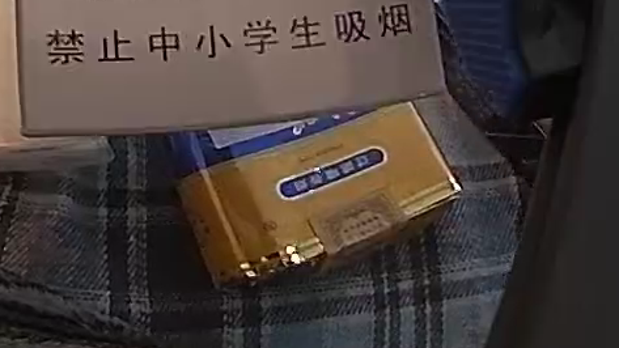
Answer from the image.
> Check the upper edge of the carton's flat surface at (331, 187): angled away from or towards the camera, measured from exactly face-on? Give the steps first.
Normal (right, down, forward): x=0.31, y=-0.22, z=-0.92
Result: Away
